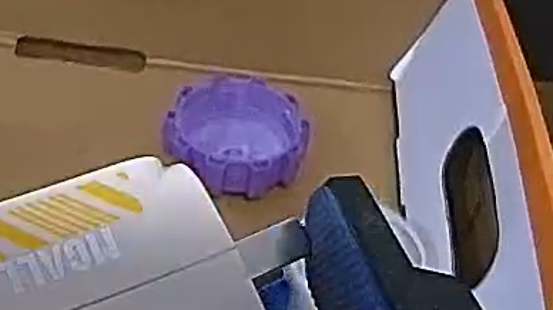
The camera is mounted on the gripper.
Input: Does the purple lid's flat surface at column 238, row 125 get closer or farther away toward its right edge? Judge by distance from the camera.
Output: farther away
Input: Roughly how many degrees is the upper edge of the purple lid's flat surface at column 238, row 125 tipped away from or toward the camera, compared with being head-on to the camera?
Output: away from the camera by 47 deg
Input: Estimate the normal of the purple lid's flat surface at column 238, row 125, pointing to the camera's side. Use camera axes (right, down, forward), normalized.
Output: (0.13, -0.70, -0.70)
